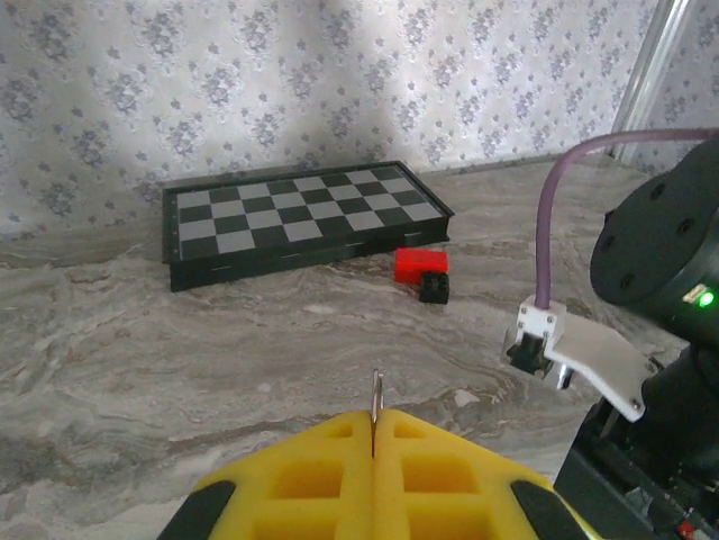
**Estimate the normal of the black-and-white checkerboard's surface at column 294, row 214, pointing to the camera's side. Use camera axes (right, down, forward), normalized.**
x=0.02, y=-0.80, z=-0.60

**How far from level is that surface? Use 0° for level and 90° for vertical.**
0 deg.

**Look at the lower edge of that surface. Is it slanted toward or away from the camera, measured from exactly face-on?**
Toward.

